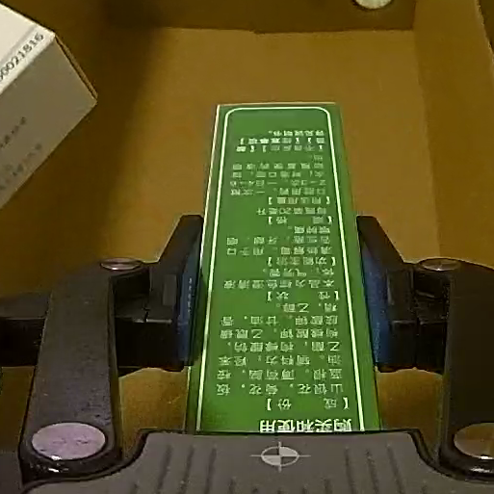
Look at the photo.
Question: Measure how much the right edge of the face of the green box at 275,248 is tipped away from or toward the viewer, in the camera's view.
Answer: toward by 4°

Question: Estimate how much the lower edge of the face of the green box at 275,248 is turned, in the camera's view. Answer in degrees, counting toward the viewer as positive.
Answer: 43

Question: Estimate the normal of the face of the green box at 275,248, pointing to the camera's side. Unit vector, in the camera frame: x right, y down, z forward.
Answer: x=-0.08, y=-0.69, z=-0.72

